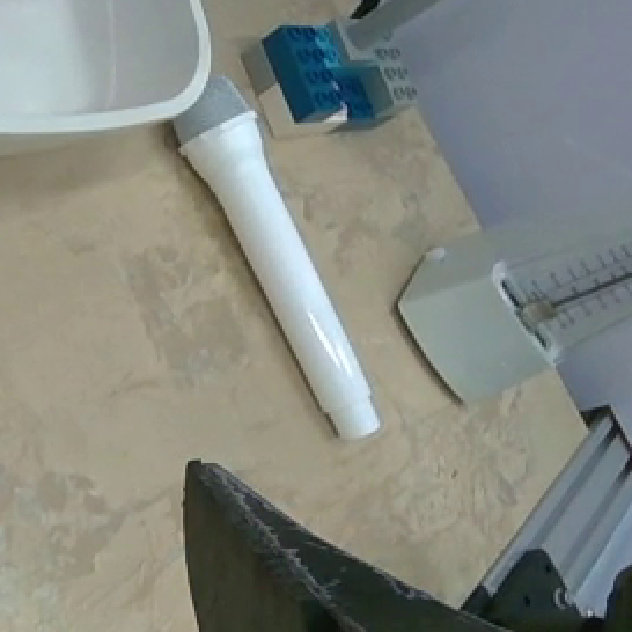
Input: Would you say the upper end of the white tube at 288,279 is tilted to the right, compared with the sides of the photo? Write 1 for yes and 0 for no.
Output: 0
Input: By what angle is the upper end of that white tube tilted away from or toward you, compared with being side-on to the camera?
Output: Toward by 7°
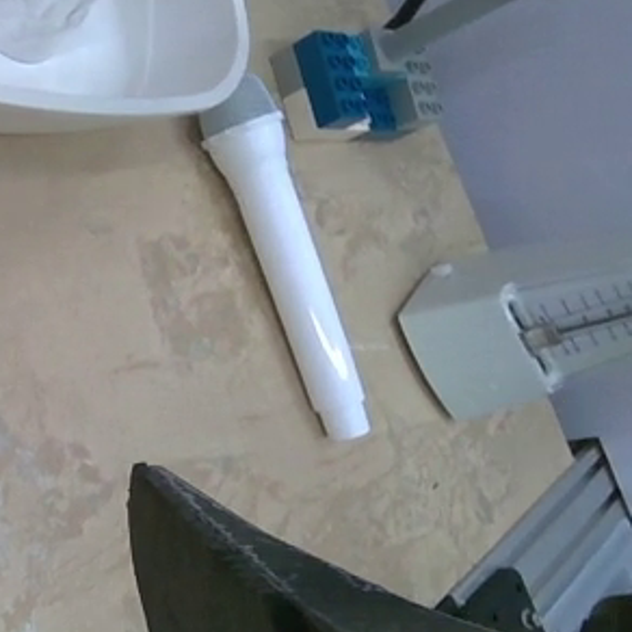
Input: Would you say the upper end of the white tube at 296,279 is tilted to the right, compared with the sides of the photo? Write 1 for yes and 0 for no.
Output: 0
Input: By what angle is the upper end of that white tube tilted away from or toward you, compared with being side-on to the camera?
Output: Toward by 8°
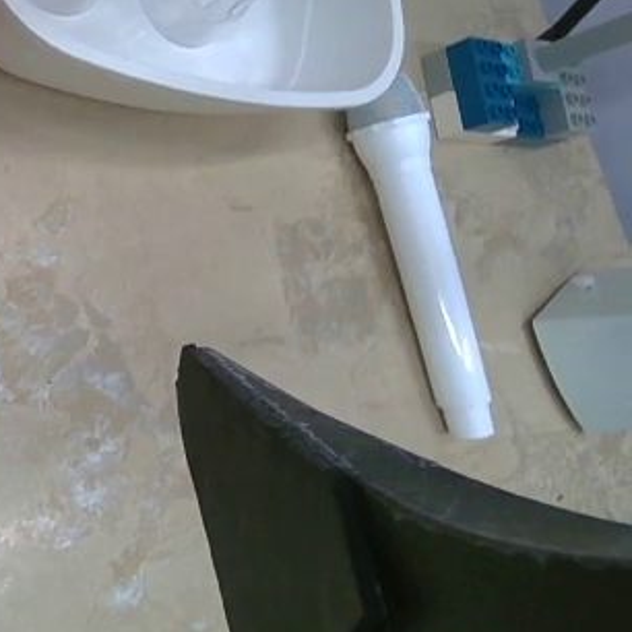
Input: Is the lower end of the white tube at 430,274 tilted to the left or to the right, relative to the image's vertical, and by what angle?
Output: Right by 15°
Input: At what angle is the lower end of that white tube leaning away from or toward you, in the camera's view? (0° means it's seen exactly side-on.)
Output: Away by 8°
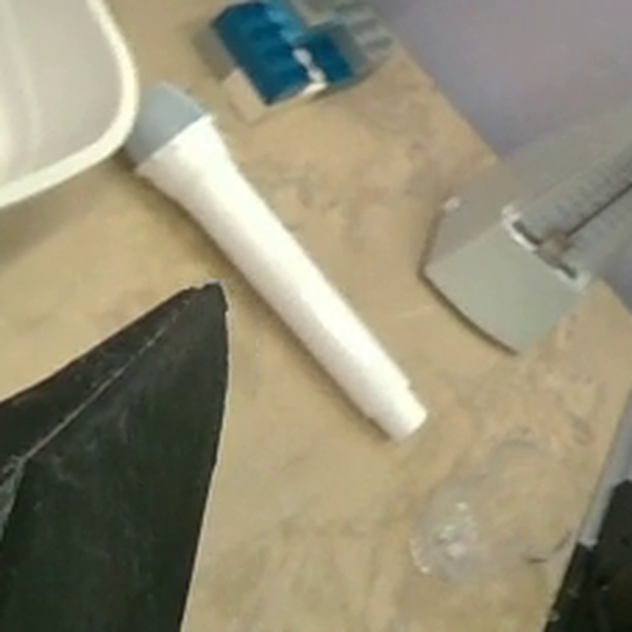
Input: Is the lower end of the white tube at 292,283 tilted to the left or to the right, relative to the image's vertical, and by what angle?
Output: Right by 40°
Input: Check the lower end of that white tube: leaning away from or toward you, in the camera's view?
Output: Away
